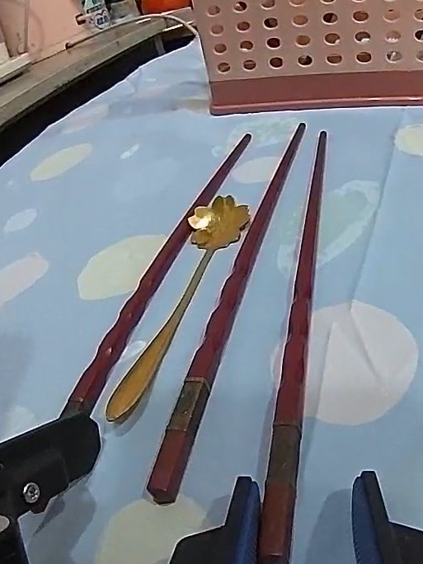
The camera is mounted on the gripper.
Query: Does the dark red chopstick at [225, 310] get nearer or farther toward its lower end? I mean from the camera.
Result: nearer
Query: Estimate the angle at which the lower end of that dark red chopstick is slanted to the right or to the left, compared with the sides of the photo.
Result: 21 deg to the left
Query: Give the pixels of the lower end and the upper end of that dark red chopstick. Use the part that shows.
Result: [157, 502] and [303, 123]
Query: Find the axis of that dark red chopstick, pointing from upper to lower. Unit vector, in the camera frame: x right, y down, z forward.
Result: [-0.28, 0.64, -0.72]
